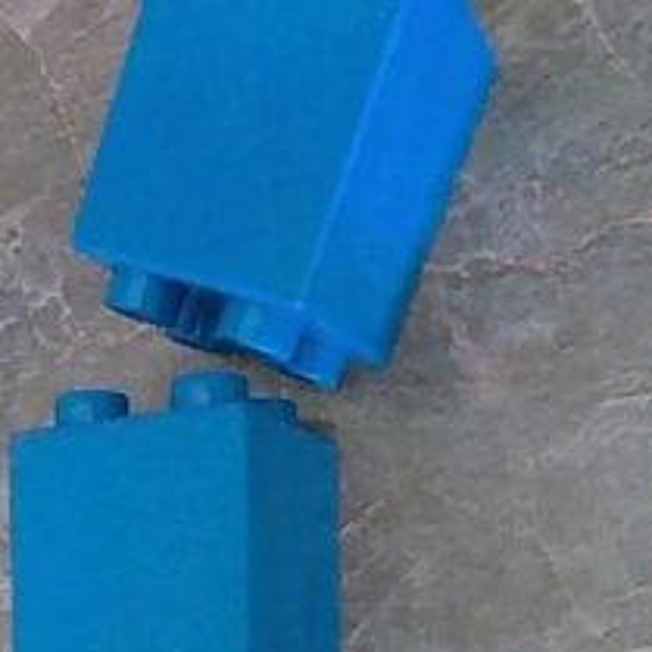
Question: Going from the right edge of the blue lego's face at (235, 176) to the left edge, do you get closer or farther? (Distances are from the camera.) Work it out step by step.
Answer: Normal (right, down, forward): (-0.34, -0.24, -0.91)
Result: farther

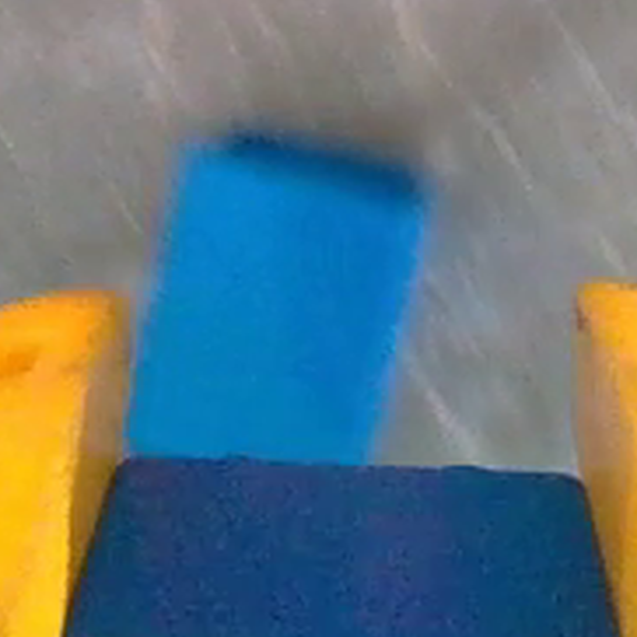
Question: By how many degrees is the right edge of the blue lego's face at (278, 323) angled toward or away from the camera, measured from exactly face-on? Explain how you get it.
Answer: Normal (right, down, forward): (-0.15, 0.21, -0.97)
Result: 10 deg toward

